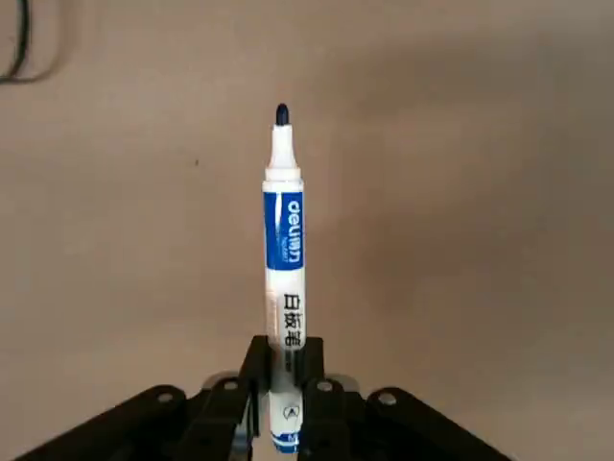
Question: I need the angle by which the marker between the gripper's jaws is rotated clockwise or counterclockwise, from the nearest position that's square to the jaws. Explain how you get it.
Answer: Ends: lower (287,453); upper (281,104)
Axis, upper to lower (right, down, forward): (0.01, 0.99, 0.16)
Fingers: (0.02, -0.11, 0.99)
Result: 0 degrees.

